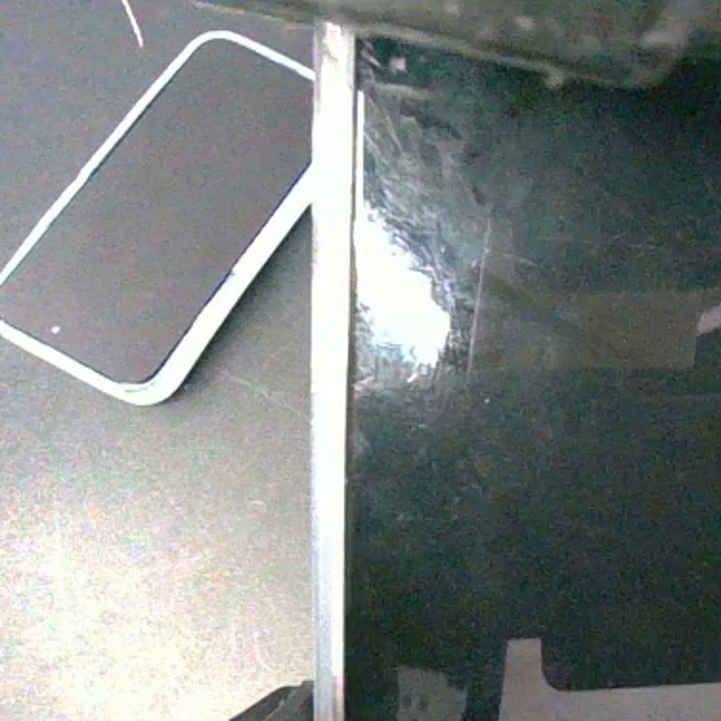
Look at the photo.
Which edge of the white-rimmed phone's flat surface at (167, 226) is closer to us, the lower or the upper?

The lower edge.

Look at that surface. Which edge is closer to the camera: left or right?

The right edge.

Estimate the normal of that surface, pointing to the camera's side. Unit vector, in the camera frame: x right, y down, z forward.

[-0.24, -0.35, -0.90]

